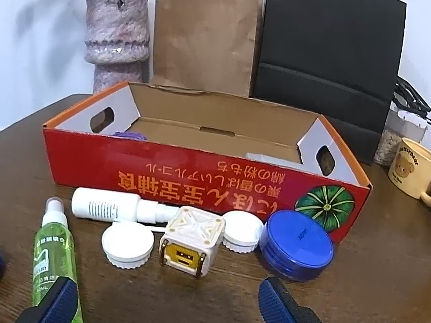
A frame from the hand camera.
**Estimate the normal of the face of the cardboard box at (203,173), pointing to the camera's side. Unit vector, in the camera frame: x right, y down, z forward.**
[-0.12, 0.49, -0.86]

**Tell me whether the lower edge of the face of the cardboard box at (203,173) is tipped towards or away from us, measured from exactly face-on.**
Away from us

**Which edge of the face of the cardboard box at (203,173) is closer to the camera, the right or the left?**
The right edge

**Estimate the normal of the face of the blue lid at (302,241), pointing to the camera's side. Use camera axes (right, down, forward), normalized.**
[0.25, -0.83, -0.50]

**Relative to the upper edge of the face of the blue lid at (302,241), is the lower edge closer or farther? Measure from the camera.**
Closer

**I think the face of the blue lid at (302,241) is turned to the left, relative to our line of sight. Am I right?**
No

